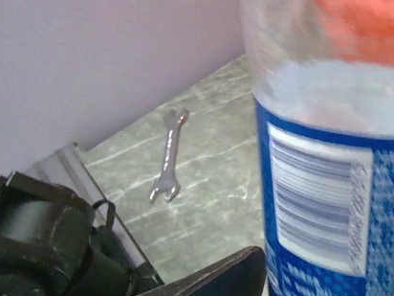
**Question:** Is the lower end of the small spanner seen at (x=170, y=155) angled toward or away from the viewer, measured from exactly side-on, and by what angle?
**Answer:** Toward the viewer by 48 deg

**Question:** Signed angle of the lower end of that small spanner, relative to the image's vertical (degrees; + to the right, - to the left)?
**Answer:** -7

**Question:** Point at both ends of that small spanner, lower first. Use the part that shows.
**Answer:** (x=164, y=203) and (x=176, y=106)

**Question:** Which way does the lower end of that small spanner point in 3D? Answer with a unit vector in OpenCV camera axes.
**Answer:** [-0.06, 0.66, -0.75]

